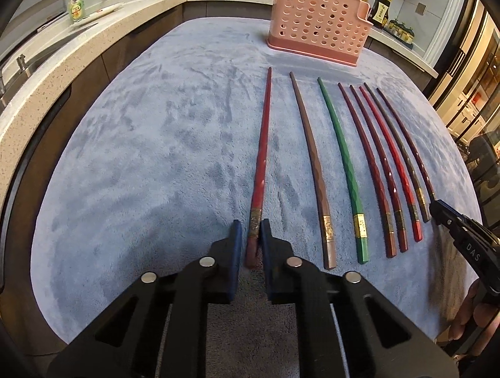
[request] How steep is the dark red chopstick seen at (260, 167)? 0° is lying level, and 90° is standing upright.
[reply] 0 deg
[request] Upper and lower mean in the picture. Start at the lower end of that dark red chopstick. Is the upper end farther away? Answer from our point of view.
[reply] yes
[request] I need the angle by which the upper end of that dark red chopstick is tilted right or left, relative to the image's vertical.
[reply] 6 deg right
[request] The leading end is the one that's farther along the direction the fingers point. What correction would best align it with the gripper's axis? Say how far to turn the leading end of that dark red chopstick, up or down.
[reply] turn it 44 deg down
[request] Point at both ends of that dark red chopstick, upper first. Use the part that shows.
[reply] (270, 67) and (249, 267)
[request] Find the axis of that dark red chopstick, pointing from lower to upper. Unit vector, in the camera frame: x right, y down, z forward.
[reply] x=0.11, y=-0.89, z=0.45
